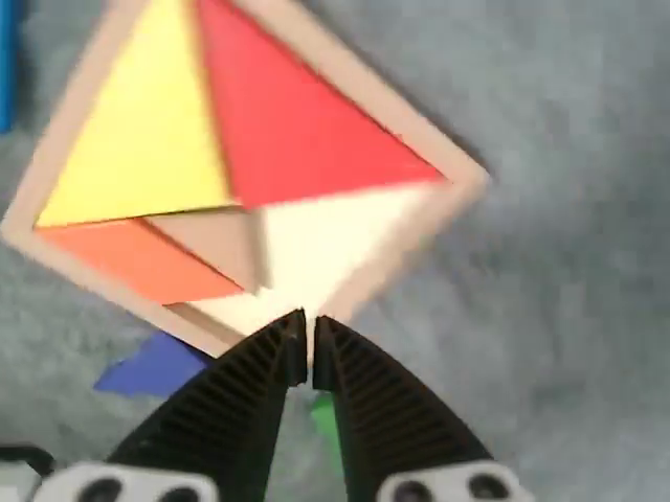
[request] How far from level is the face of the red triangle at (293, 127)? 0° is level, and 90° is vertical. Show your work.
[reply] Normal (right, down, forward): [0.03, 0.46, -0.89]
Up: [0.00, 0.44, -0.90]
Result: 2 deg
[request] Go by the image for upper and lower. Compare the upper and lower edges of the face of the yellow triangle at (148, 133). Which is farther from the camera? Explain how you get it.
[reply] Normal (right, down, forward): [-0.05, 0.42, -0.91]
Result: The lower edge
